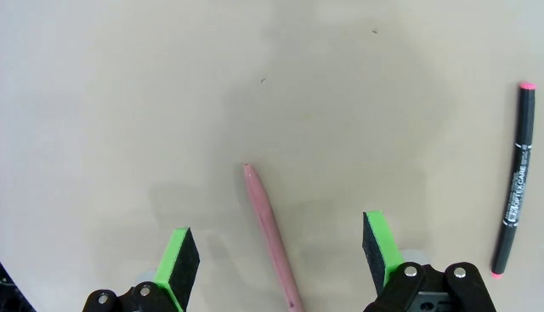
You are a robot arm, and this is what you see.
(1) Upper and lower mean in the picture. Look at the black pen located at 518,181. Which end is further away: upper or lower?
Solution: lower
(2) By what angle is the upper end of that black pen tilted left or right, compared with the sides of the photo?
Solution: right by 10 deg
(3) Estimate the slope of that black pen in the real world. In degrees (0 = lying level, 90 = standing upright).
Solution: 0 deg
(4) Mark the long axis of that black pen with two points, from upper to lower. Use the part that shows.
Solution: 527,82 and 494,278
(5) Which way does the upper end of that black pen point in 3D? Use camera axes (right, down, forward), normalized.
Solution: x=-0.17, y=-0.92, z=-0.35
